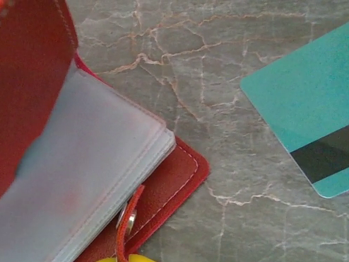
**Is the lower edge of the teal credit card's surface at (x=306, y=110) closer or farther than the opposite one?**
closer

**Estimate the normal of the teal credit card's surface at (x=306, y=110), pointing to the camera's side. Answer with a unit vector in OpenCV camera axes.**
(-0.17, -0.43, -0.89)

